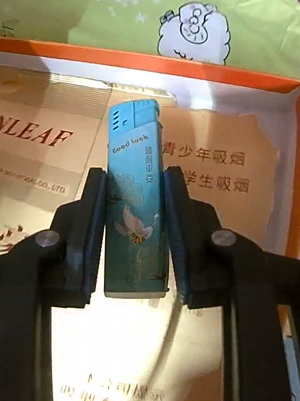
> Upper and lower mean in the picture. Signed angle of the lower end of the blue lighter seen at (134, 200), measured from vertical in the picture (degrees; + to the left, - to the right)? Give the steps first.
Ends: lower (134, 299); upper (135, 99)
Result: 0
